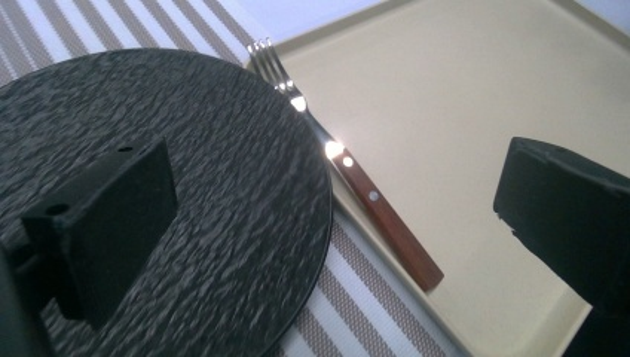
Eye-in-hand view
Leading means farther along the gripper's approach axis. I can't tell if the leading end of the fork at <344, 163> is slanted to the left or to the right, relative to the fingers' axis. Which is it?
to the left

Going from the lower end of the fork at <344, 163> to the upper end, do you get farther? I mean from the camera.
yes

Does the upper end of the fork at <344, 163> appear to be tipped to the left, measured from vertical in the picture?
yes

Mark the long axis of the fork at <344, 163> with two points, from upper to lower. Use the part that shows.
<251, 43> and <437, 285>

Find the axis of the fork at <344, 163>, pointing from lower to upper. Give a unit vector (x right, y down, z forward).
[-0.53, -0.75, 0.39]

